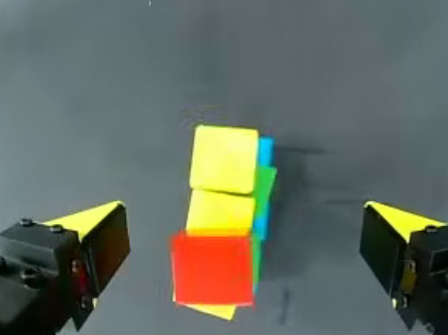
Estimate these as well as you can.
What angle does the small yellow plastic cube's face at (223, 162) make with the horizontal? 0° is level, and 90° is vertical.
2 degrees
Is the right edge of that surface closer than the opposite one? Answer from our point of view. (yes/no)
Yes
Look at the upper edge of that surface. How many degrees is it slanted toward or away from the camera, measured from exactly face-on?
Away by 3 degrees
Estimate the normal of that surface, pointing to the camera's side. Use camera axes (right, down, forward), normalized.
x=-0.16, y=-0.03, z=-0.99
